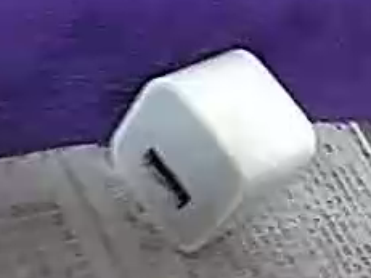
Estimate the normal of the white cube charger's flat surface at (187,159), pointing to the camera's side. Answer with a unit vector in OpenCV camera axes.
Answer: x=-0.57, y=0.28, z=-0.77
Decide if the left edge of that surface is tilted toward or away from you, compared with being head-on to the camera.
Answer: away
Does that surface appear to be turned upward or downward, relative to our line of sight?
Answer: down
